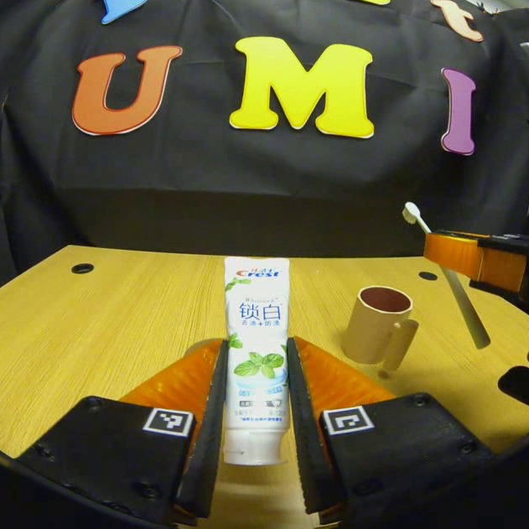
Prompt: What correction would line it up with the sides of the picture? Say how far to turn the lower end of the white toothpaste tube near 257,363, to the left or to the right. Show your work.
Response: Ends: lower 254,465; upper 260,257
Result: Turn it right by 2 degrees.

